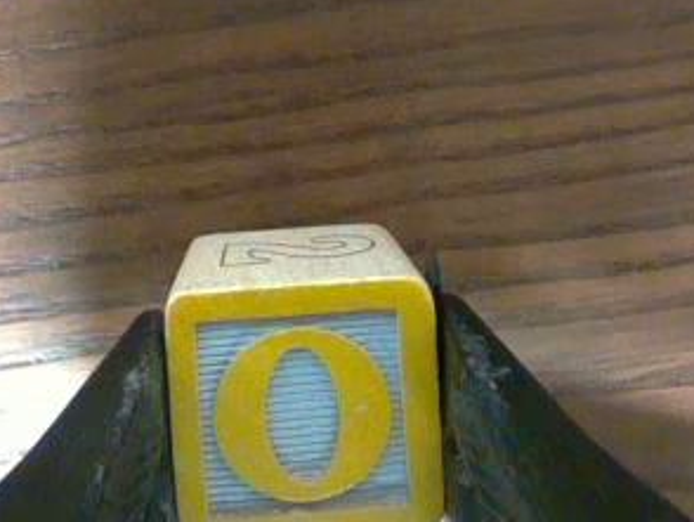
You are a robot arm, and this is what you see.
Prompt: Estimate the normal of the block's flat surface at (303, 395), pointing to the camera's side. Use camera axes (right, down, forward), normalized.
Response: (0.09, 0.15, -0.99)

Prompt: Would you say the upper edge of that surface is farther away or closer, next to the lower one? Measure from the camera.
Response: closer

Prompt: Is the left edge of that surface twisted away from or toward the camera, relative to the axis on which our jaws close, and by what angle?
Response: 1° toward the camera

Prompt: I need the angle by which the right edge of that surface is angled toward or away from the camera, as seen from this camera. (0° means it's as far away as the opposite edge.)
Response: 2° away from the camera

